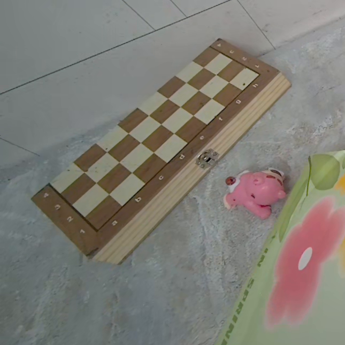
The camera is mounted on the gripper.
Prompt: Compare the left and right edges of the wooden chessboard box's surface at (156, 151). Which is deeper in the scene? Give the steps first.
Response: Normal (right, down, forward): x=-0.62, y=-0.45, z=-0.64
Result: left

